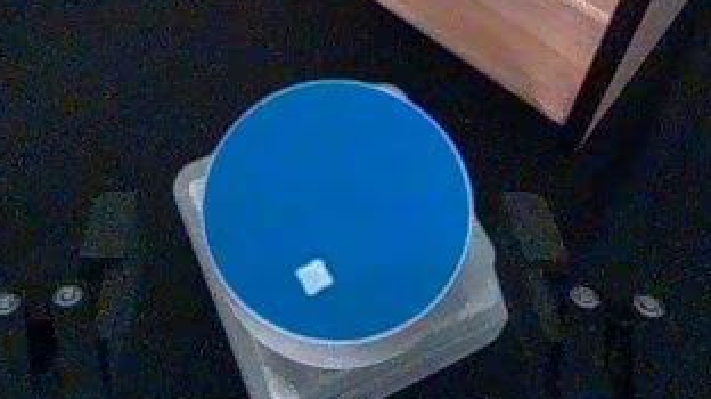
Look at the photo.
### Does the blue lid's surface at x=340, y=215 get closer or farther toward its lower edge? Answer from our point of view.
Closer.

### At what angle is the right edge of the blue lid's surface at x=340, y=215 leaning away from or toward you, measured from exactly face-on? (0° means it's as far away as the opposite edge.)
Toward me by 1 degree.

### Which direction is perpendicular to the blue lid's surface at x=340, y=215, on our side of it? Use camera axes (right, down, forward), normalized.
[0.00, -0.37, -0.93]

